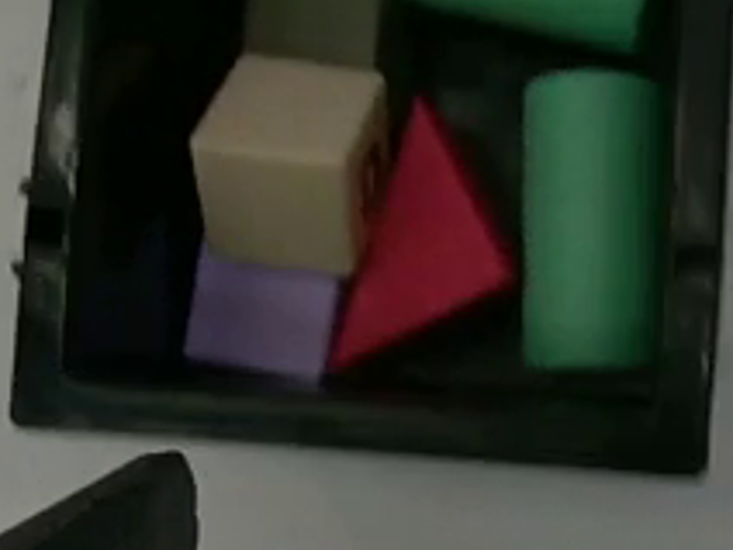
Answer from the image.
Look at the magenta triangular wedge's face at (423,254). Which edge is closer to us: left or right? the right edge
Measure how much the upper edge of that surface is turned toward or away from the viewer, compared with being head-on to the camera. away from the viewer by 4 degrees
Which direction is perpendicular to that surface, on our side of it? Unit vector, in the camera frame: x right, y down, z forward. x=-0.25, y=-0.06, z=-0.97
